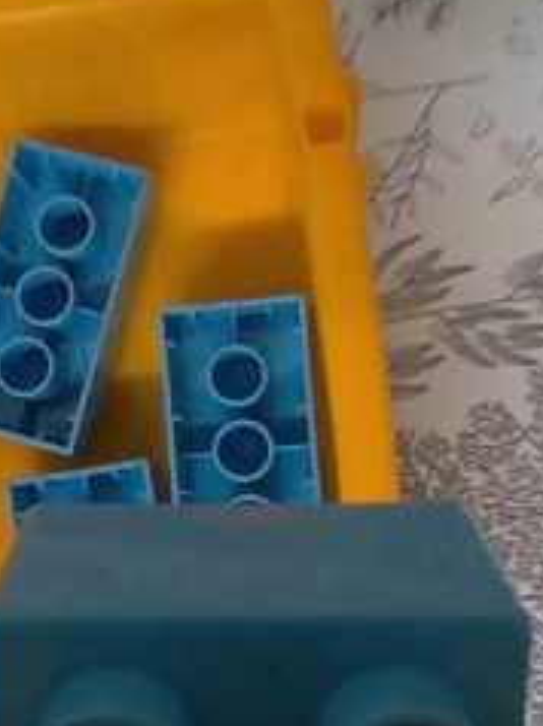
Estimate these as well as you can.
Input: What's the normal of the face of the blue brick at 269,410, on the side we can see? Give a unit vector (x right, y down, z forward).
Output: (-0.13, -0.15, -0.98)
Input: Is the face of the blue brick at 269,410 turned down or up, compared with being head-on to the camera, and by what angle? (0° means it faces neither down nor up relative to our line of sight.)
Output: 7 degrees up
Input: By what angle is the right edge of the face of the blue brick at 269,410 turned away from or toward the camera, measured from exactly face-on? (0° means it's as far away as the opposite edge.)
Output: 8 degrees toward
